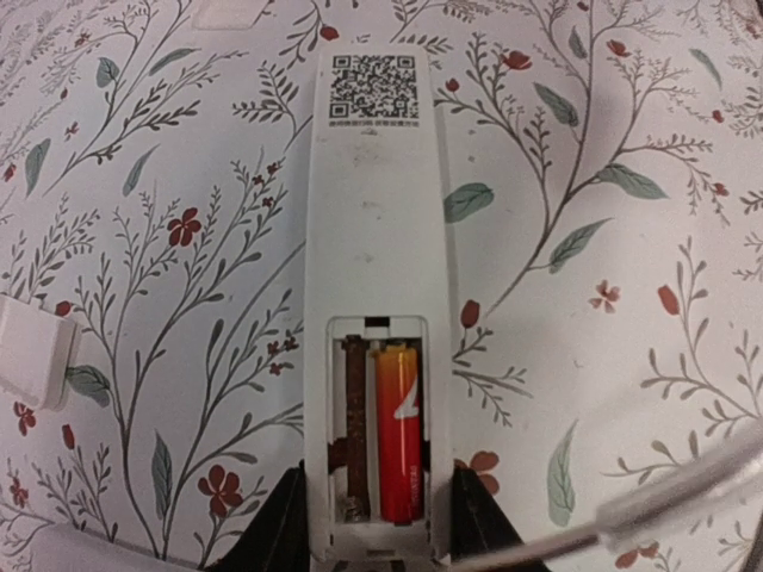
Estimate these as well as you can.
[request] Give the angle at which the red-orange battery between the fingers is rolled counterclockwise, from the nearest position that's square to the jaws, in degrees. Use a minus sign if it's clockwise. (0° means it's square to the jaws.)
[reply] 3
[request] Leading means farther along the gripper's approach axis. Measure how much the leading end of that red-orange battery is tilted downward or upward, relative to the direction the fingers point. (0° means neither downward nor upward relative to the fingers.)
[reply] Up by 55°
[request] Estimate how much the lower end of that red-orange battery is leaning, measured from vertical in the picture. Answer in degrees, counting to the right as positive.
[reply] 3
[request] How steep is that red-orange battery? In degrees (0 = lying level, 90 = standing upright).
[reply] 6°
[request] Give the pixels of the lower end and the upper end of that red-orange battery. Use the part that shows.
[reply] (403, 523) and (394, 345)
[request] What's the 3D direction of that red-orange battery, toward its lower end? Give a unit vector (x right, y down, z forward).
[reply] x=0.05, y=0.99, z=-0.16
